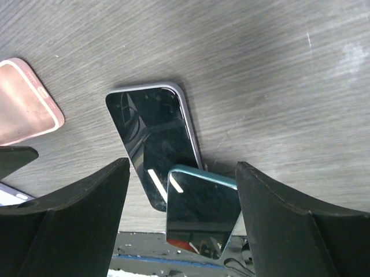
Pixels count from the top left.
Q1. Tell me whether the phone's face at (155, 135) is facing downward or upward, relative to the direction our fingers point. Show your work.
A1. Normal (right, down, forward): [-0.32, 0.55, -0.77]
Fingers: [0.01, -0.77, 0.64]
Result: Up

